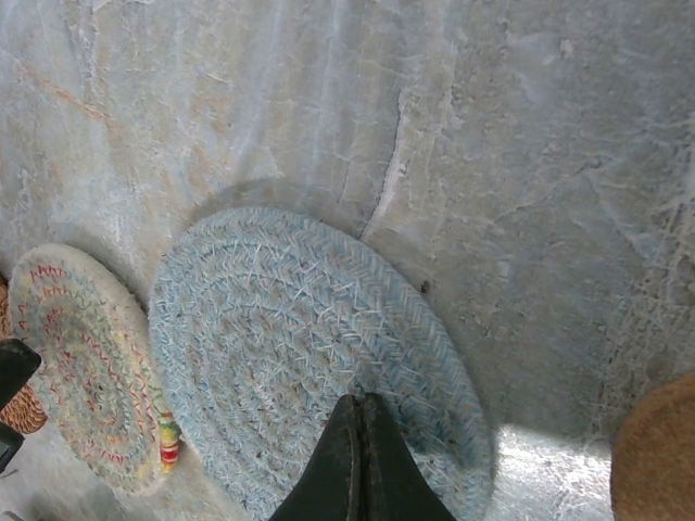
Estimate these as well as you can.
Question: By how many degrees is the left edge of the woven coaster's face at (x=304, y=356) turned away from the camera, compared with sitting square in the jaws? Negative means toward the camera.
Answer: 30

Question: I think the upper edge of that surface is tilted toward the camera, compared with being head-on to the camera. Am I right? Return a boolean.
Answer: true

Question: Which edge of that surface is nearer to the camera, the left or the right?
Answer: right

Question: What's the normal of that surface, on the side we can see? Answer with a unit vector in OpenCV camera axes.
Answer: x=-0.52, y=0.26, z=-0.81

